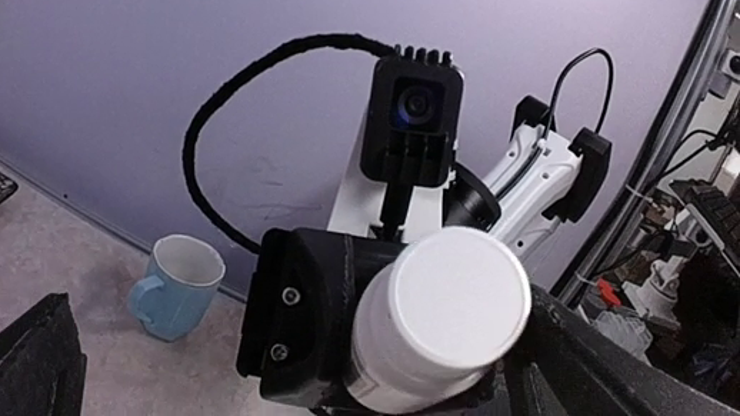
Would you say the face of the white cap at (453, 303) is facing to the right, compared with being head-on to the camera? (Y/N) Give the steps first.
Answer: Normal (right, down, forward): (0.15, -0.41, -0.90)
Result: Y
